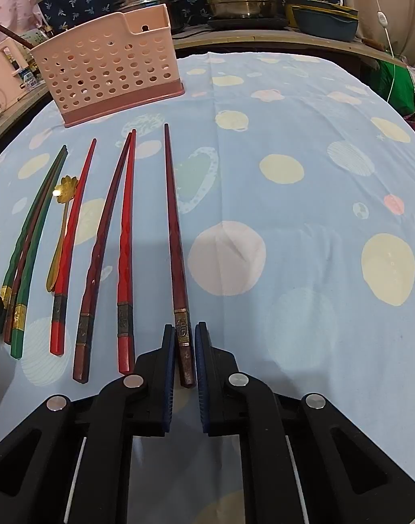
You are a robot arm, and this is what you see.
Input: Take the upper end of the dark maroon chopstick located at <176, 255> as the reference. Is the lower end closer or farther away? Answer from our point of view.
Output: closer
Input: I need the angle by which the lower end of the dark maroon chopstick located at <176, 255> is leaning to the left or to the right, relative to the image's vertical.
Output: right by 5°
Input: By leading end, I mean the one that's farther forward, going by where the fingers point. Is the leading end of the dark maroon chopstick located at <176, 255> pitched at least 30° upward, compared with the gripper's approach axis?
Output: yes
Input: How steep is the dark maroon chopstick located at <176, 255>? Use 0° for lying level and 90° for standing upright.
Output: 1°
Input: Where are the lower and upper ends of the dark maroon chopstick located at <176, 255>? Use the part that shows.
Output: <188, 388> and <166, 123>
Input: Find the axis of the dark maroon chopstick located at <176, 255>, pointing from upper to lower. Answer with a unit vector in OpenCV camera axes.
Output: x=0.13, y=0.84, z=-0.52
